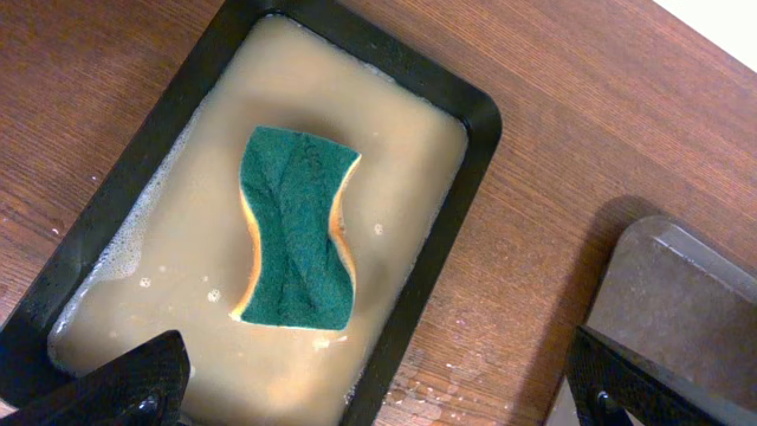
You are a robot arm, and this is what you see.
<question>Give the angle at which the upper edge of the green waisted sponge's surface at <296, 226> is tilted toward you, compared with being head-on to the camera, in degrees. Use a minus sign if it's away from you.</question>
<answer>-5</answer>
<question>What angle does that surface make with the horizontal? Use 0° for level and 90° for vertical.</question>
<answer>1 degree.</answer>
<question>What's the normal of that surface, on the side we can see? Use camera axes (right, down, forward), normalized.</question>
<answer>[0.24, -0.13, -0.96]</answer>
